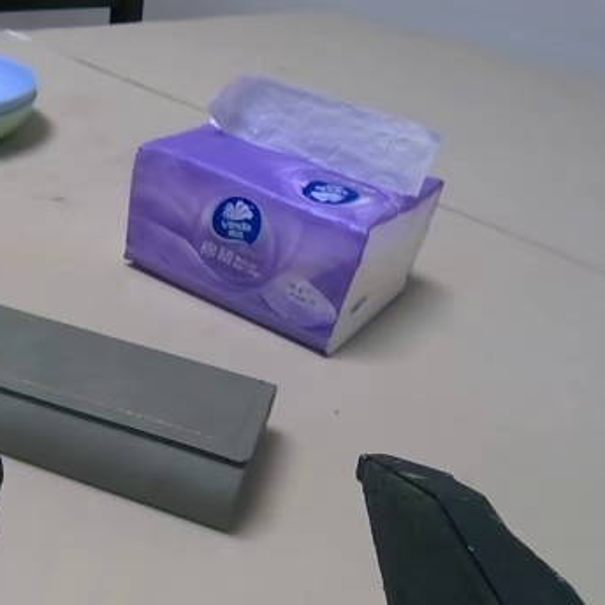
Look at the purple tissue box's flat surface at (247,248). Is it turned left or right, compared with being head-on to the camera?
Left.

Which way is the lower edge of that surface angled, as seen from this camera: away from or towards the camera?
Away.

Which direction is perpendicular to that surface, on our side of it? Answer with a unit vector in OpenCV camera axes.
(-0.43, 0.26, -0.87)

